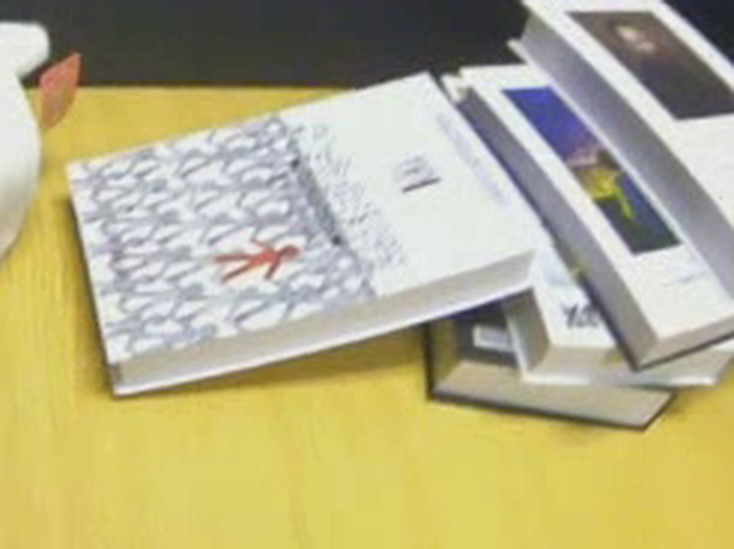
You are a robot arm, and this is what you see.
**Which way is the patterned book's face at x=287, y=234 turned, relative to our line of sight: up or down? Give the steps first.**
Normal (right, down, forward): (0.03, -0.68, -0.73)
Result: up

